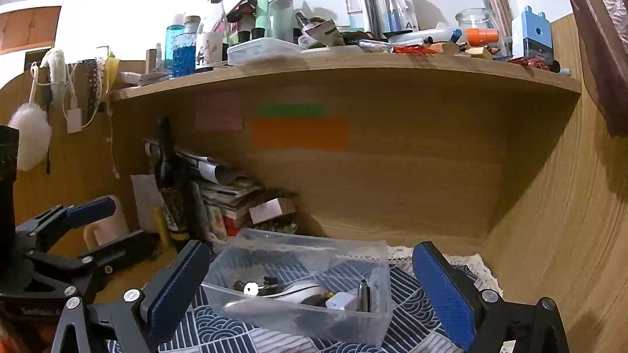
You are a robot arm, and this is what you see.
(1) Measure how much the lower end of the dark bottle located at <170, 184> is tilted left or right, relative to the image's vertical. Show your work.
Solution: Ends: lower <183, 250>; upper <165, 117>
Result: 8° right
